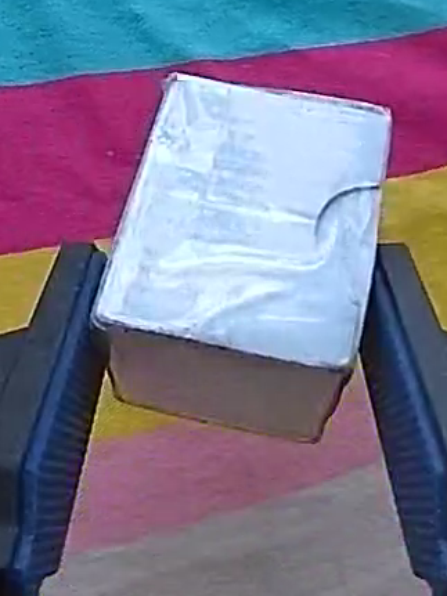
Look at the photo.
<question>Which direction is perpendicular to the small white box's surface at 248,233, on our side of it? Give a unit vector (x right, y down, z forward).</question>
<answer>x=0.09, y=-0.27, z=-0.96</answer>
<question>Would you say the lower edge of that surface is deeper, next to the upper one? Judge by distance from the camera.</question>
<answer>no</answer>
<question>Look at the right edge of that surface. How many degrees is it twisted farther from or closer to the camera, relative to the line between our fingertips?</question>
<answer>farther from the camera by 5 degrees</answer>
